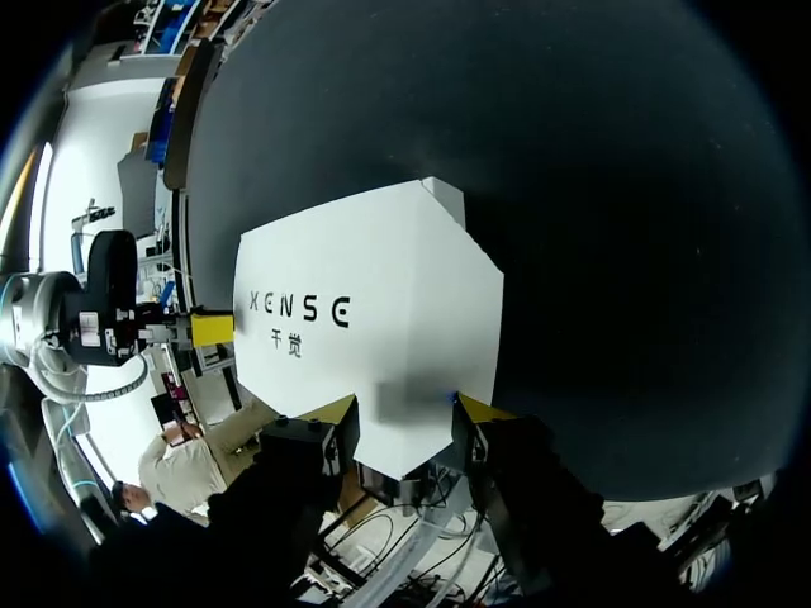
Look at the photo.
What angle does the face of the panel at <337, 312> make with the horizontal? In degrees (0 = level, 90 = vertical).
10°
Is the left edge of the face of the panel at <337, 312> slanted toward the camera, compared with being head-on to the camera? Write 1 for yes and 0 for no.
0
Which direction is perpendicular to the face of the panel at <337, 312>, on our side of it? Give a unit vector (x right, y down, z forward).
x=-0.54, y=0.01, z=-0.84
